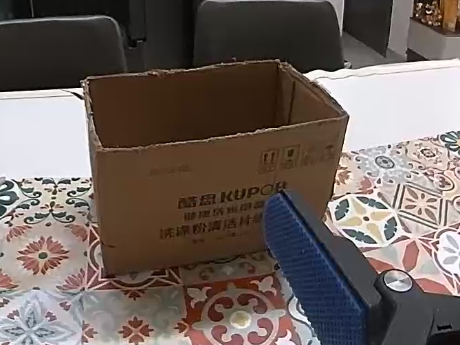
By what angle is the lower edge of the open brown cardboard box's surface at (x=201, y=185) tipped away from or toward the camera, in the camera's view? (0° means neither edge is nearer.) 38° away
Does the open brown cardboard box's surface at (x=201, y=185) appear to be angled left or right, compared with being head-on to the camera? Right
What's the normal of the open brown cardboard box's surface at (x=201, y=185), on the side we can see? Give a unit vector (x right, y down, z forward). x=0.33, y=0.57, z=-0.75
